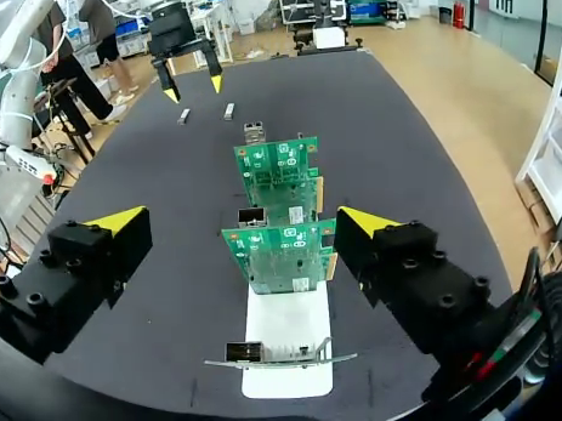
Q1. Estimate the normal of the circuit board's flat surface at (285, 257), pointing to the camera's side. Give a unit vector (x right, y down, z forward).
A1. x=0.05, y=0.80, z=-0.60

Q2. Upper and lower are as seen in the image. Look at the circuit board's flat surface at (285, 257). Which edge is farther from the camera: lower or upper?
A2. lower

